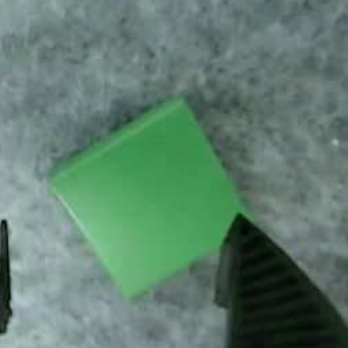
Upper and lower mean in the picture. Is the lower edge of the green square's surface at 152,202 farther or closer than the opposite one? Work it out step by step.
Normal (right, down, forward): x=0.17, y=0.28, z=-0.95
Result: farther
